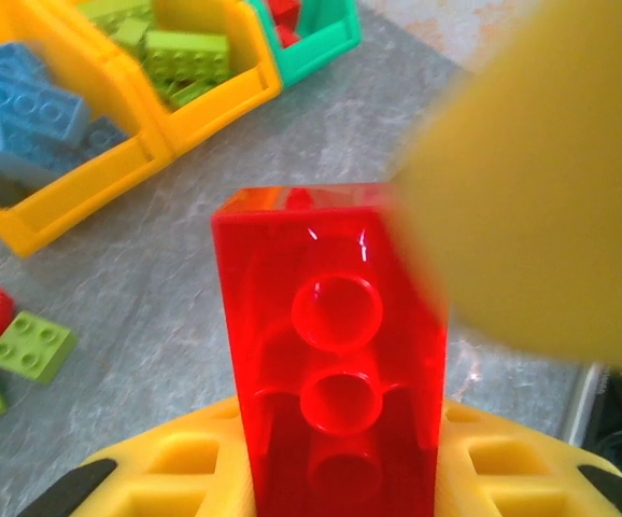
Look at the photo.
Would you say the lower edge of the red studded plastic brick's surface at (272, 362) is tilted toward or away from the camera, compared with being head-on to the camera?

Away from the camera

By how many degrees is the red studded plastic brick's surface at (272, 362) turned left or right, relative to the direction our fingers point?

Right by 1 degree

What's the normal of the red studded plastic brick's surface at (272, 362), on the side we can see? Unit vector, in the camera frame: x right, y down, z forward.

[-0.07, 0.31, -0.95]

